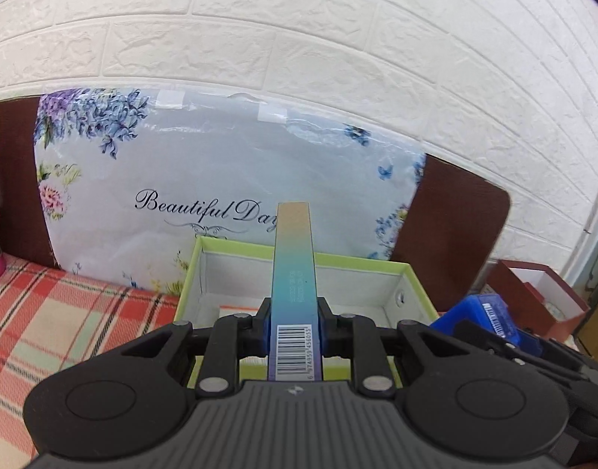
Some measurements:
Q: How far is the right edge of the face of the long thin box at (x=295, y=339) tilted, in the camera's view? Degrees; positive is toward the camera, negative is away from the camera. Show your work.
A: Normal (right, down, forward): (-0.02, -0.86, -0.50)
Result: 2
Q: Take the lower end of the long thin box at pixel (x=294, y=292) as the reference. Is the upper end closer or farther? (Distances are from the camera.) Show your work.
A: Ends: upper (x=294, y=202); lower (x=294, y=381)
Axis, lower to upper (right, down, forward): (-0.01, -0.57, 0.82)
Result: farther
